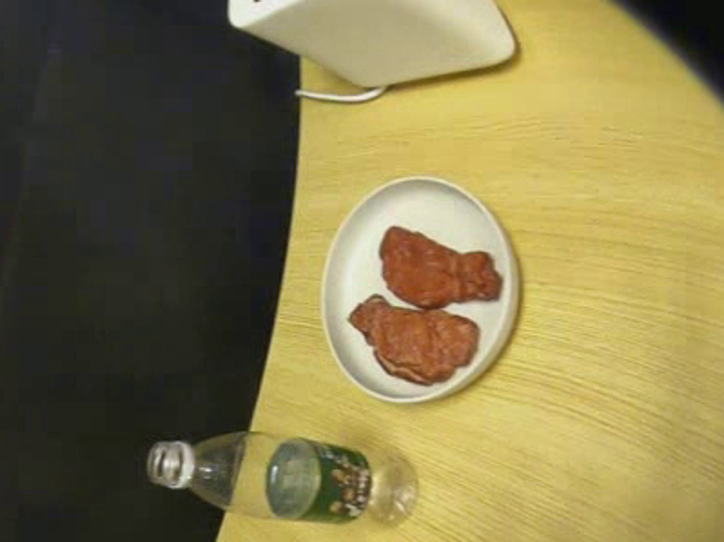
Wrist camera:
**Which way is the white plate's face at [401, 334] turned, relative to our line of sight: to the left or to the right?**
left

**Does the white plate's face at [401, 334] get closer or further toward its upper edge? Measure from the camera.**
further

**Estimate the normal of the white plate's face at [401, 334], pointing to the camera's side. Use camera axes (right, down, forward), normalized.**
(-0.68, -0.25, -0.69)

